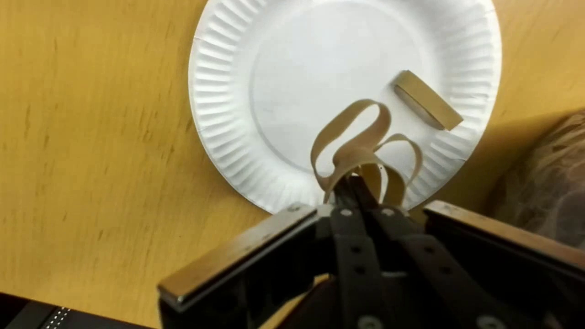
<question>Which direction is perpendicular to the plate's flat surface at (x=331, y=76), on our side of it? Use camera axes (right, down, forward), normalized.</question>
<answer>x=-0.04, y=0.37, z=-0.93</answer>
